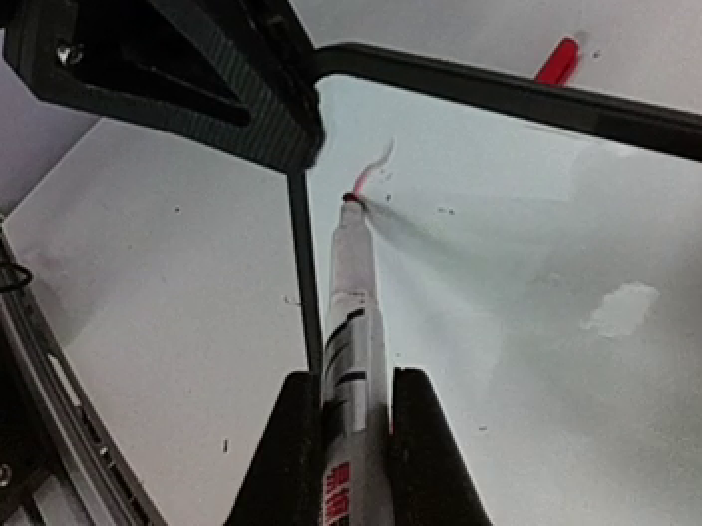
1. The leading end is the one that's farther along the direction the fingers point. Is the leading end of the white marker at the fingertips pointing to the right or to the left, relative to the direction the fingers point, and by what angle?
To the left by 1°.
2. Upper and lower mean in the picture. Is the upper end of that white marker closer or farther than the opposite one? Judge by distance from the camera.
Farther.
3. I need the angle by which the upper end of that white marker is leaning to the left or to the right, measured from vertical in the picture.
To the left by 1°.
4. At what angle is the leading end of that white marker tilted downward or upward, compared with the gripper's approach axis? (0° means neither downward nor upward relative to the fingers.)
Downward by 8°.
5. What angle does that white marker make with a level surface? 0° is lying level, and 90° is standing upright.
21°.
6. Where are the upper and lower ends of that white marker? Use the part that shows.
column 353, row 196 and column 357, row 525
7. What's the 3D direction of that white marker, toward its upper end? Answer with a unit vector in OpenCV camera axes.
x=0.00, y=-0.59, z=0.81
